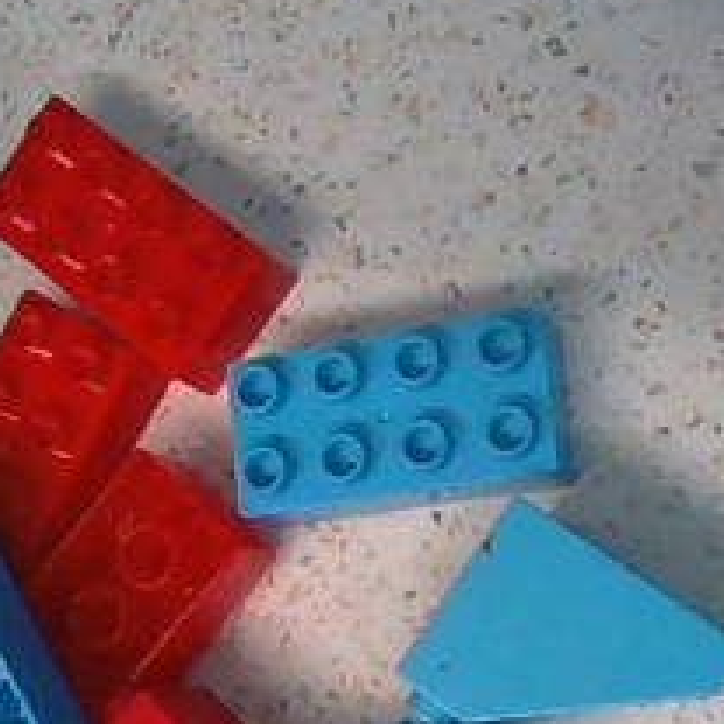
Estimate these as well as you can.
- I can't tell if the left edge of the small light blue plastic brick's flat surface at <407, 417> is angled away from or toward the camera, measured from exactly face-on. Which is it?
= away from the camera
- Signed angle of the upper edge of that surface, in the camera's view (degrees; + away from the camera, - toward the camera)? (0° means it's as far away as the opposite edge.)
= 11
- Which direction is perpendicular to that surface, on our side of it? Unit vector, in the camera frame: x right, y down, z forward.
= [-0.31, -0.22, -0.93]
